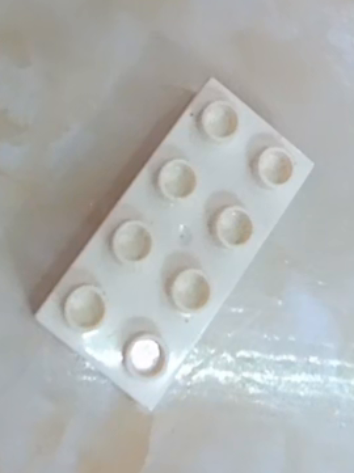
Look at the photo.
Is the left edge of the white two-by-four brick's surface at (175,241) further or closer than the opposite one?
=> closer
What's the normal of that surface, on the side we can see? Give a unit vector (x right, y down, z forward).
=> x=0.15, y=-0.08, z=-0.99
